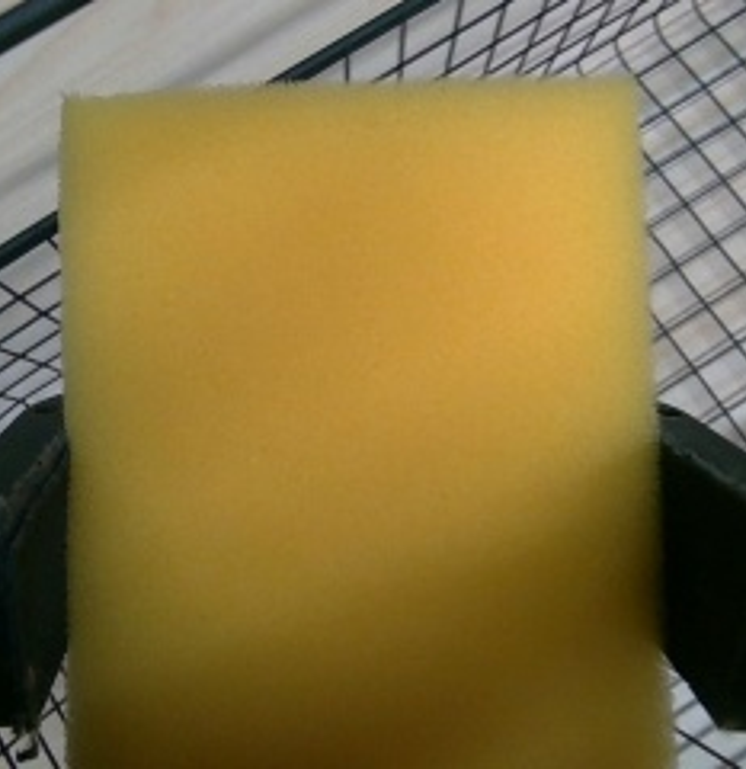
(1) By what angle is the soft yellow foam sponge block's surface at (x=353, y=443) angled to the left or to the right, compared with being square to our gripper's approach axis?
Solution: 1° left
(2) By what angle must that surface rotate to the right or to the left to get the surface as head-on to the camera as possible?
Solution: turn it 5° left
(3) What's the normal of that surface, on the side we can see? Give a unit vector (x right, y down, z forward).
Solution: (0.11, -0.01, -0.99)
